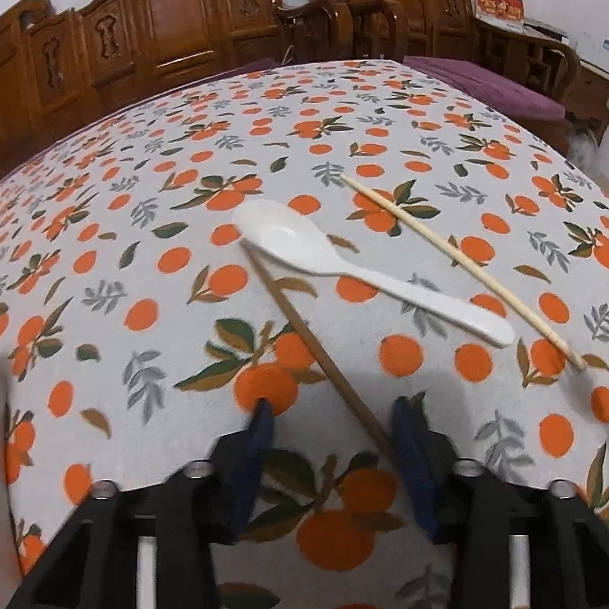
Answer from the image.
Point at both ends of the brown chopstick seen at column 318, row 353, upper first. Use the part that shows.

column 241, row 242 and column 398, row 462

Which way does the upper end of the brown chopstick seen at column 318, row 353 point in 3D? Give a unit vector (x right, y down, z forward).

(-0.50, -0.67, 0.55)

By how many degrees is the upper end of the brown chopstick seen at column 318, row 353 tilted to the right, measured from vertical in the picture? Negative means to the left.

-36

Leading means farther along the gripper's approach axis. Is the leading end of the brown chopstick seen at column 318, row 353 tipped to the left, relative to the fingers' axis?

Yes

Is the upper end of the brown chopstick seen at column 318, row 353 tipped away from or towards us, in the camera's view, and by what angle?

Away by 30°

